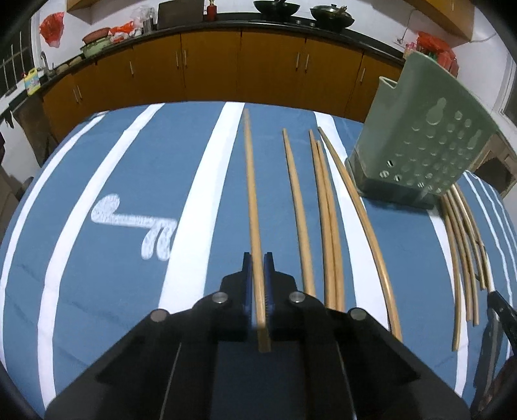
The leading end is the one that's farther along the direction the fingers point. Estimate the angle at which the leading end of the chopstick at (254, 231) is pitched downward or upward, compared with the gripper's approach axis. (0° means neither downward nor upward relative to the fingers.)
Up by 37 deg
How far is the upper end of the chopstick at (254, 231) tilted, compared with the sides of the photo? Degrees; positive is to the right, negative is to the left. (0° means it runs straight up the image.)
-4
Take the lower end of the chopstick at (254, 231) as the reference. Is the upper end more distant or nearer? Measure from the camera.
More distant
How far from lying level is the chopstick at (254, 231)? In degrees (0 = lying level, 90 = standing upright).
3 deg
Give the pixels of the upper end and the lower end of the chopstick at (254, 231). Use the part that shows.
(246, 108) and (264, 352)
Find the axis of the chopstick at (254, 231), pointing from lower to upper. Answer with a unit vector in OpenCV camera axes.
[-0.07, -0.79, 0.61]
